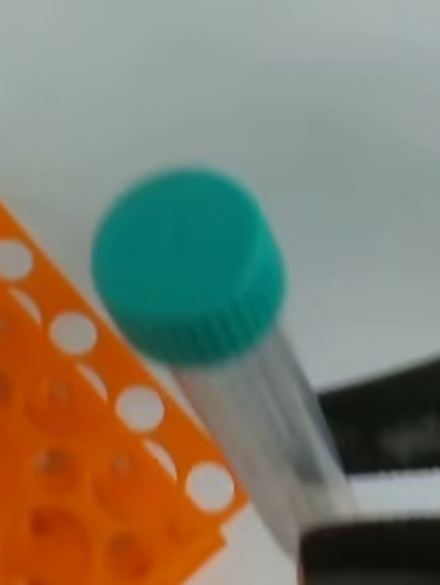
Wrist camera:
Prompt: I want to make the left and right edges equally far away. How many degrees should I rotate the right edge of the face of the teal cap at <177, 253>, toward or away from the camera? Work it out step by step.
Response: Normal (right, down, forward): [-0.06, -0.38, -0.92]
Result: Turn it 5° away from the camera

